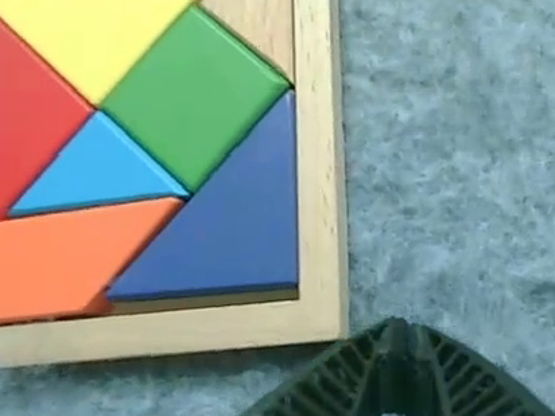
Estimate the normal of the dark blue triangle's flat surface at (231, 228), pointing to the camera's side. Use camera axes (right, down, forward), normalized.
[-0.36, -0.23, -0.90]

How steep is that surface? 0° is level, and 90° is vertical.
1 degree

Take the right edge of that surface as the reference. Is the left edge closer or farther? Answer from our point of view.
farther

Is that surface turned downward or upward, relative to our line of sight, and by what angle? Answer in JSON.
{"direction": "up", "degrees": 13}

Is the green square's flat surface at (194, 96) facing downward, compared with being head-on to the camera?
no

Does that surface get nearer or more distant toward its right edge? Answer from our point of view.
nearer

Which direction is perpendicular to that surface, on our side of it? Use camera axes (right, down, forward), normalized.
[-0.36, -0.26, -0.90]

